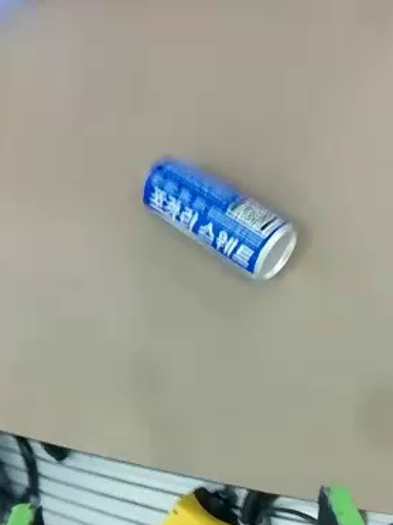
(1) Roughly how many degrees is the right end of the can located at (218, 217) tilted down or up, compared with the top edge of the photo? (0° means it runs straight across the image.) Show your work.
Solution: Ends: right (287, 261); left (147, 175)
Result: down by 32 degrees
